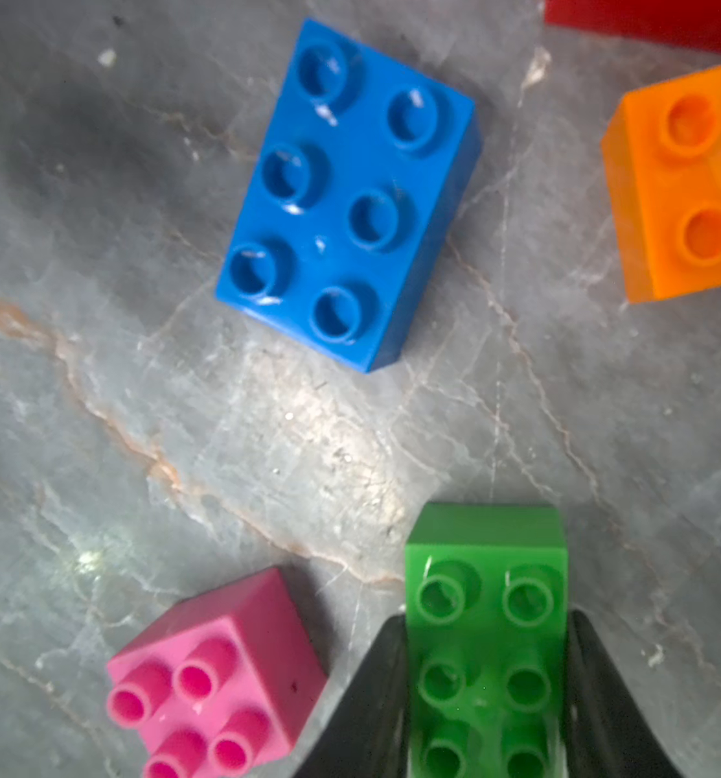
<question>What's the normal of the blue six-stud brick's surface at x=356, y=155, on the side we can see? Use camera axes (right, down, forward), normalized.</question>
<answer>x=-0.32, y=0.13, z=-0.94</answer>
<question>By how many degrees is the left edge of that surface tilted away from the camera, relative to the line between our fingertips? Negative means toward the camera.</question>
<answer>3</answer>
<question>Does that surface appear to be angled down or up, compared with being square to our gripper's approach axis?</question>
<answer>up</answer>
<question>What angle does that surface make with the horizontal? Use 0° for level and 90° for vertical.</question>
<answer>1 deg</answer>
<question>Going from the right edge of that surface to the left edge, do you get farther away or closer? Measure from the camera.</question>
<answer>farther away</answer>
